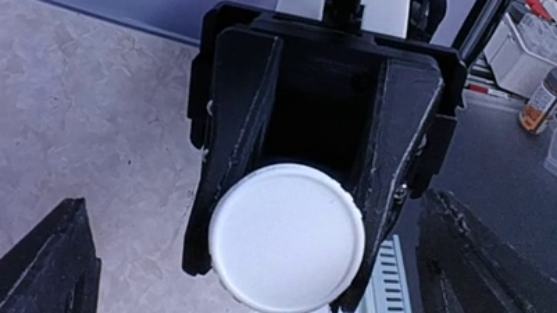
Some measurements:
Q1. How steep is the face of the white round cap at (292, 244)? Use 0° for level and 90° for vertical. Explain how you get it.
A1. Normal (right, down, forward): (0.05, -0.01, -1.00)
Up: (0.32, -0.63, -0.71)
Result: 43°

